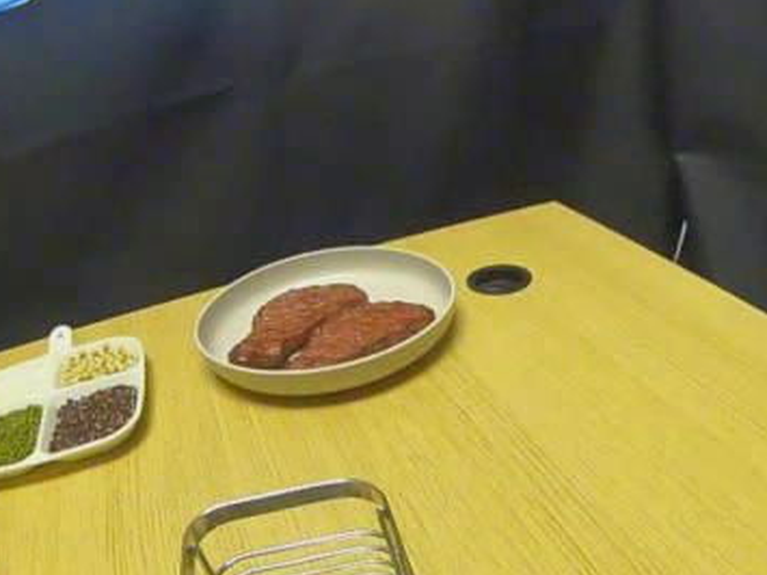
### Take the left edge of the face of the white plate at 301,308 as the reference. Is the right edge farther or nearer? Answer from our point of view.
nearer

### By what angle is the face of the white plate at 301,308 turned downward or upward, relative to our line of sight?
upward by 61°

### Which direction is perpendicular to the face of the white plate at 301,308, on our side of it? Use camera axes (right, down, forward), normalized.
(-0.16, -0.87, -0.47)

